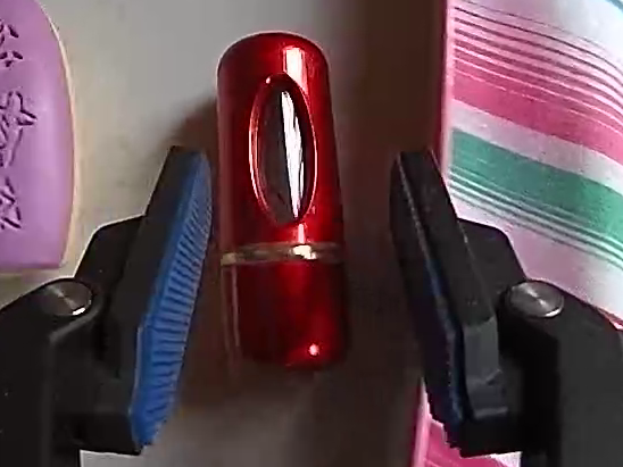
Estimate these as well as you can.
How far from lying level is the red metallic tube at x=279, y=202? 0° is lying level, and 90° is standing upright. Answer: 2°
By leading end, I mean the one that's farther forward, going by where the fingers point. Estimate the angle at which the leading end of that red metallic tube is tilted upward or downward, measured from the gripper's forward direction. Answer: up by 49°
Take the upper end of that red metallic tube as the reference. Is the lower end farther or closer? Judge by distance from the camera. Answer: closer
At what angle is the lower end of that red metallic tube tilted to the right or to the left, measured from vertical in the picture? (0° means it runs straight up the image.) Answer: right by 3°
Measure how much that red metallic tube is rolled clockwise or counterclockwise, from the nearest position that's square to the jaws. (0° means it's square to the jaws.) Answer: CCW by 5°
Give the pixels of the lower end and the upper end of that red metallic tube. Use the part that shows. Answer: x=289, y=370 and x=270, y=33
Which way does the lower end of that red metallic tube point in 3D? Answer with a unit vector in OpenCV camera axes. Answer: (0.07, 0.99, -0.09)
